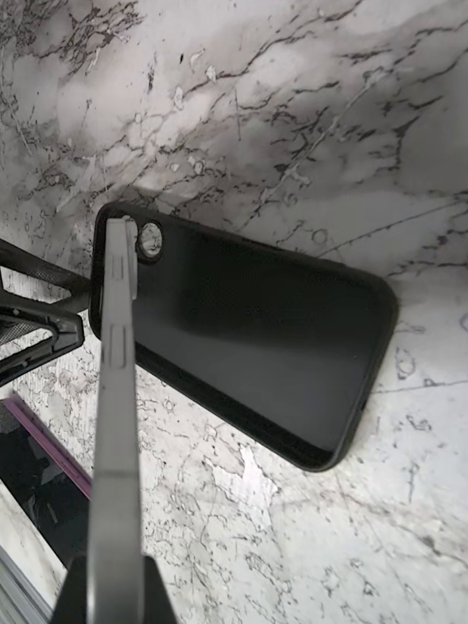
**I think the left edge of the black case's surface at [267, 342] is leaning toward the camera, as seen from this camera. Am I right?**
nope

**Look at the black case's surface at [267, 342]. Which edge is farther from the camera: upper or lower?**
the lower edge

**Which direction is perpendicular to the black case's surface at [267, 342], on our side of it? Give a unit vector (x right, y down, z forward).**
(-0.56, 0.10, -0.82)

